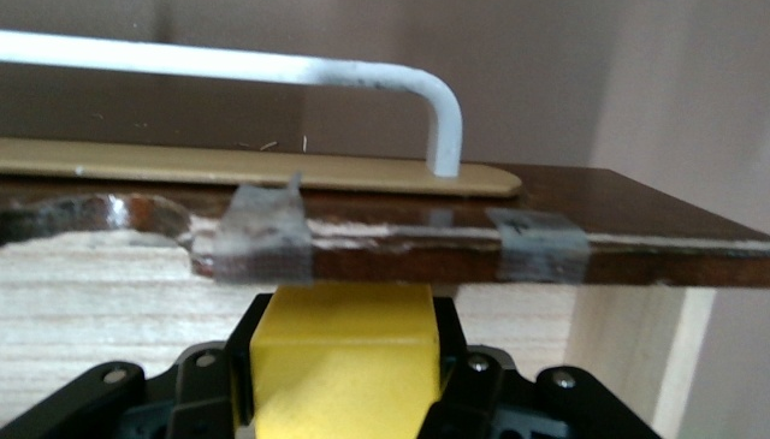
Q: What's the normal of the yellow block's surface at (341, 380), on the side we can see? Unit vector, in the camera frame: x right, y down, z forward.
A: (0.06, 0.32, -0.95)
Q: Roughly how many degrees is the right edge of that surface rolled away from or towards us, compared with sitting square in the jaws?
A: 3° away.
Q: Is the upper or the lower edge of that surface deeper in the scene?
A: Lower.
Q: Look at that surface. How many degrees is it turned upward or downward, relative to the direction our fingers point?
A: 4° down.
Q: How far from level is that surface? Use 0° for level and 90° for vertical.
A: 6°.
